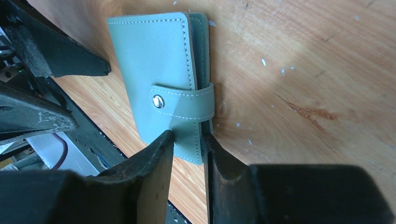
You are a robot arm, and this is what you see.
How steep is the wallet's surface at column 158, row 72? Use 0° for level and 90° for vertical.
0 degrees.
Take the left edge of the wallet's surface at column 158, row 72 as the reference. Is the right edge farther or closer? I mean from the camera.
Closer.
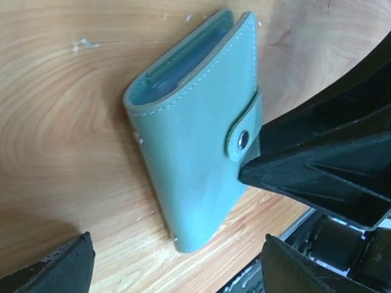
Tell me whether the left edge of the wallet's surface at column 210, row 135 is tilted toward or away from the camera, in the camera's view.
Toward.
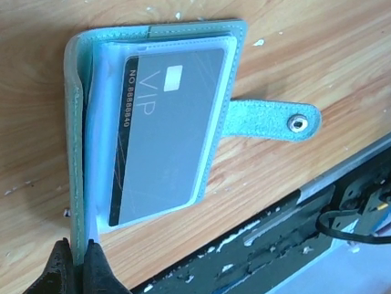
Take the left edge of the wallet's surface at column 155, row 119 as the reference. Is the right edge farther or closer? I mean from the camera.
Farther.
